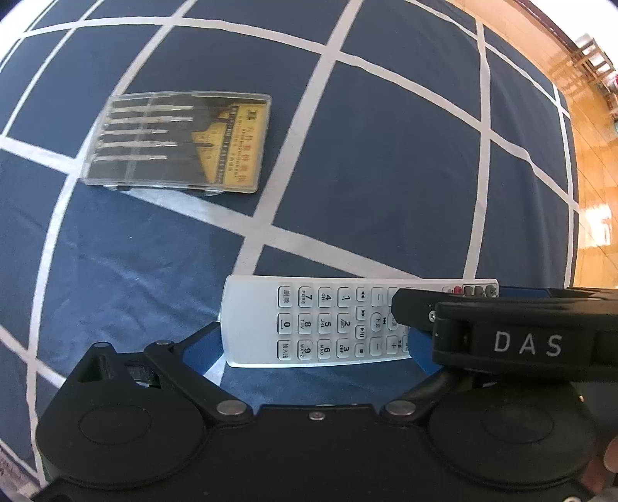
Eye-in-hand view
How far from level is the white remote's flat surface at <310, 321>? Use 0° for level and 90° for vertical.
2 degrees

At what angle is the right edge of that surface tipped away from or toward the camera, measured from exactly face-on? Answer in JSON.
{"direction": "away", "degrees": 8}

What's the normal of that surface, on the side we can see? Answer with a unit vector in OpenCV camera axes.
x=0.13, y=-0.09, z=-0.99

